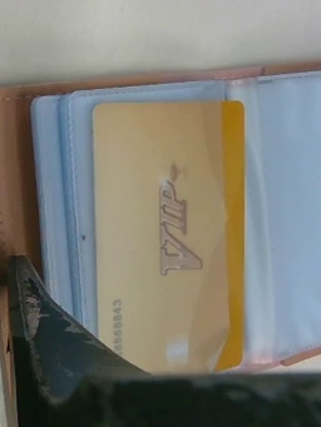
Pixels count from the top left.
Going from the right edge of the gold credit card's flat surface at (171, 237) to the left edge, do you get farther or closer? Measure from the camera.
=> Closer.
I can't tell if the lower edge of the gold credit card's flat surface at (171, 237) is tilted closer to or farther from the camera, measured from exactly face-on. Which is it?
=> Farther.
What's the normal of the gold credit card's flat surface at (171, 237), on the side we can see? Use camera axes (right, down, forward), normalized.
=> [0.59, 0.11, -0.80]
